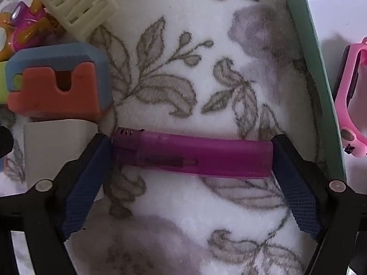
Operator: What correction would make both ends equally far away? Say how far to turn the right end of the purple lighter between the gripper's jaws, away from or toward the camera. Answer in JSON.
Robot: {"turn": "away", "degrees": 6}
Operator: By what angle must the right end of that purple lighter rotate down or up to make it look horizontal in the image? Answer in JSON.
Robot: {"turn": "up", "degrees": 7}
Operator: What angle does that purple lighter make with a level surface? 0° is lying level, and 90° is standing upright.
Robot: 0°.
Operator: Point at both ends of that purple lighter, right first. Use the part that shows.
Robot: [272, 162] and [111, 142]
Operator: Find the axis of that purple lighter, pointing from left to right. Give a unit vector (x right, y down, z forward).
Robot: [0.98, 0.12, -0.14]
